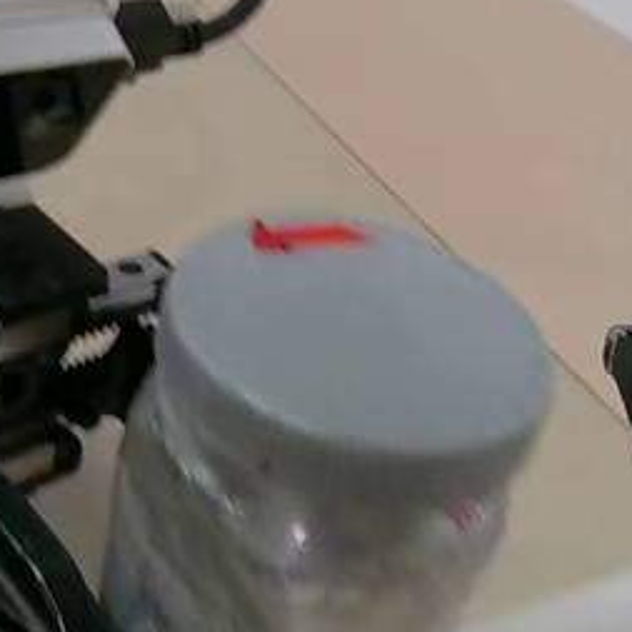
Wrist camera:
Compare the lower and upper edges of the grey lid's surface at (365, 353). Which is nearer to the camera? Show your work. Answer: Normal (right, down, forward): (0.17, -0.73, -0.66)
Result: lower
